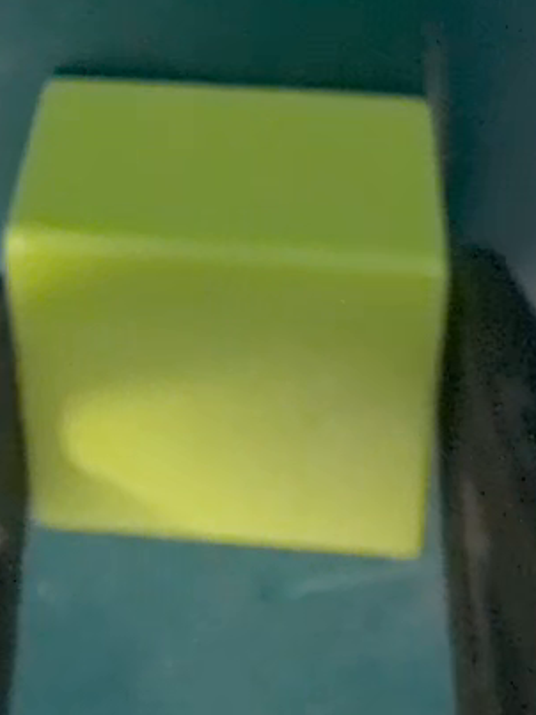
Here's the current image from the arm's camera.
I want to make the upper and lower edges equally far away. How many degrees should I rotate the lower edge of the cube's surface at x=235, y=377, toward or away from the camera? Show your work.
Normal (right, down, forward): [-0.03, 0.77, -0.64]
Result: turn it 51 degrees toward the camera
